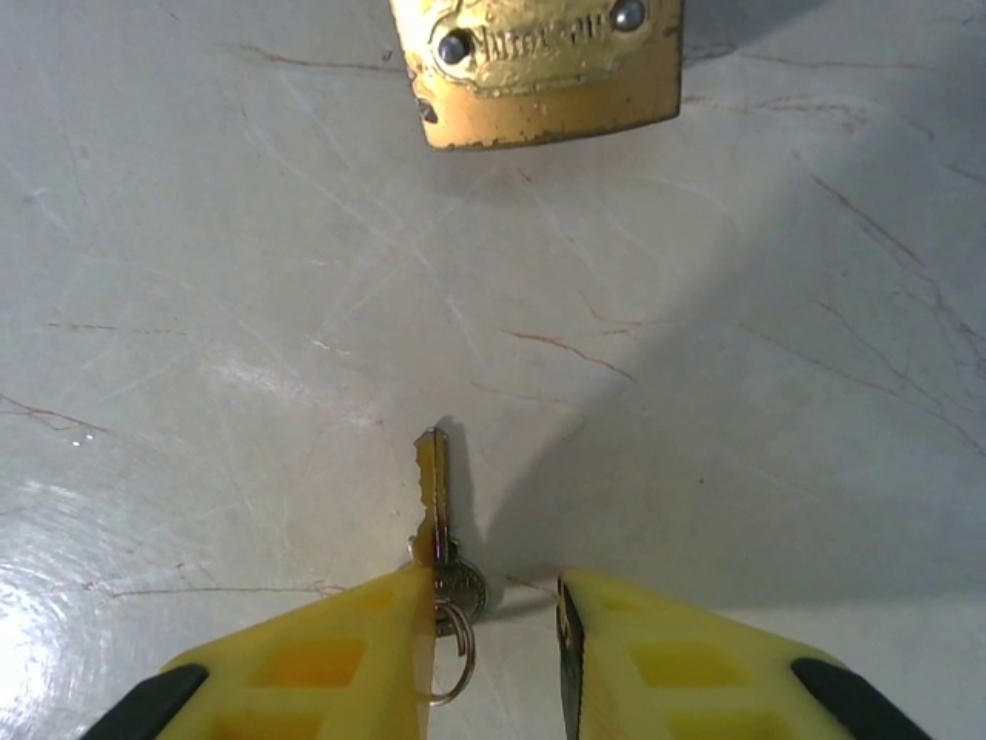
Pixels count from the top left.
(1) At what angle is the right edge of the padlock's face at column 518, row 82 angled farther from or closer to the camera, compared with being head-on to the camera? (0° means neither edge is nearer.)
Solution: closer by 6 degrees
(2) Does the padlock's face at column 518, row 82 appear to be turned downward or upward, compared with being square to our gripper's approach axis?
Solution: down
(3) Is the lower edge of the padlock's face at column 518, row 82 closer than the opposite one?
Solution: no
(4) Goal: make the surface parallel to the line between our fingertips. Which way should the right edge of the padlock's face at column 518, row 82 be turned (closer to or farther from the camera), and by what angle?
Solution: turn it farther from the camera by 8 degrees
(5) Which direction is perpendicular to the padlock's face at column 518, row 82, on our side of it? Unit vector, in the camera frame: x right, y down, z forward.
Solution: (-0.14, 0.70, -0.70)
